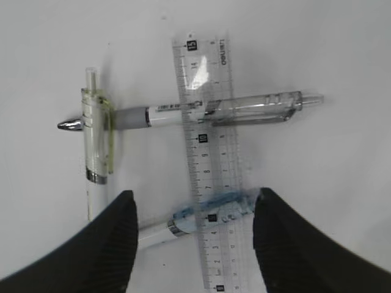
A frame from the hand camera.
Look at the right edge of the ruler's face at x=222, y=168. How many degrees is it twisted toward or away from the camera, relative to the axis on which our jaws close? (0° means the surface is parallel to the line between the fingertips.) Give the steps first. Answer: Normal (right, down, forward): (-0.09, 0.30, -0.95)
Line between the fingertips: (1.00, -0.01, 0.02)
Result: 7° toward the camera
